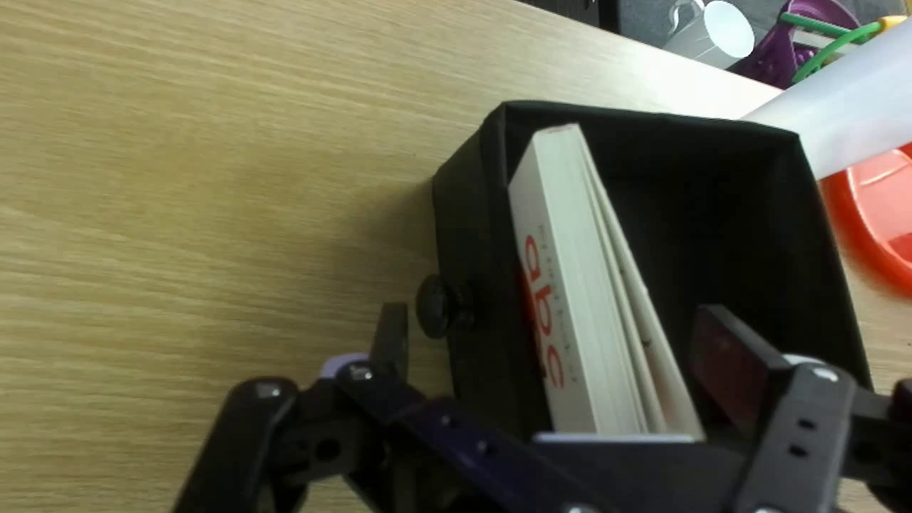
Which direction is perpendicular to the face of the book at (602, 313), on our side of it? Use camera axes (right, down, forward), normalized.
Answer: [-0.03, -0.15, -0.99]
